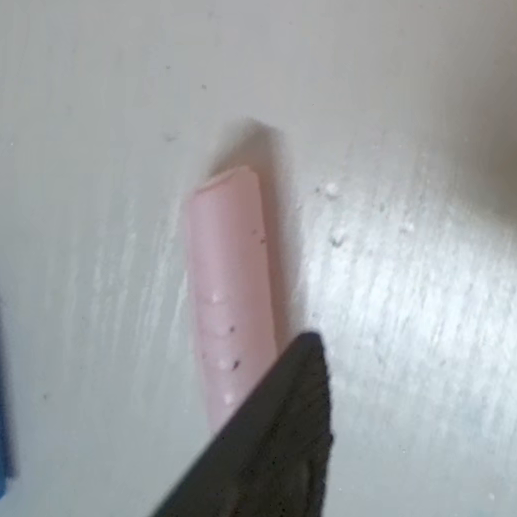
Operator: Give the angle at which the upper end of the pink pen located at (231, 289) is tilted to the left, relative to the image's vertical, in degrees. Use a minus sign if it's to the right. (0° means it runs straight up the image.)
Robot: 4
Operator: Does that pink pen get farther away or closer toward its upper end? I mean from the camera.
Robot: closer
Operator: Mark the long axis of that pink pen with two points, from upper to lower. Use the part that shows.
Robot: (223, 169) and (239, 423)
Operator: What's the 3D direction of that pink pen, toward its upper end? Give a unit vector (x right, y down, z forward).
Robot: (-0.12, -0.92, -0.38)
